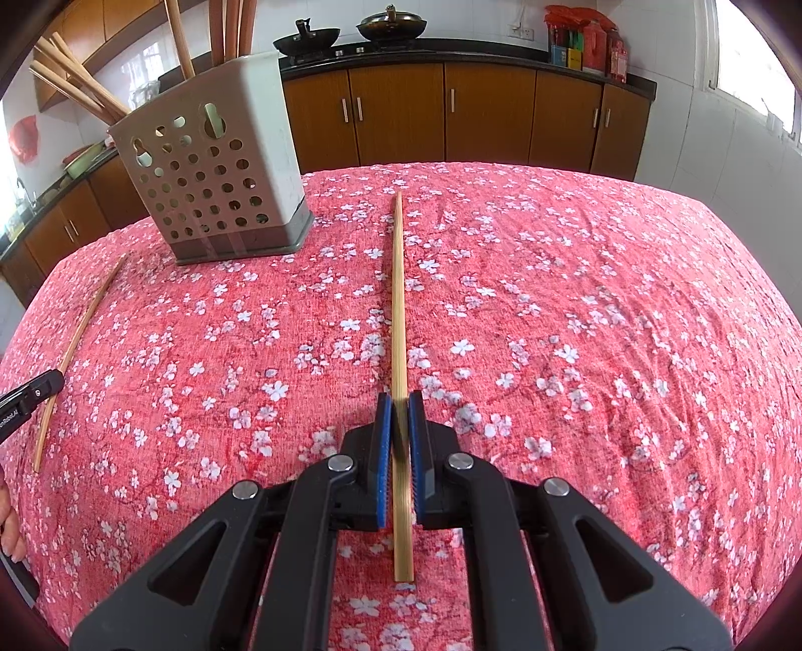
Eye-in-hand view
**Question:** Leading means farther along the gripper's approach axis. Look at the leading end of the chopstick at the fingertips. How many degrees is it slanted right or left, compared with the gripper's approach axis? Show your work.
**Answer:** Ends: upper (397, 191); lower (403, 582)
Axis, lower to upper (right, down, forward): [-0.02, -0.76, 0.65]
Fingers: [0.00, -0.26, 0.97]
Result: 1 degree left

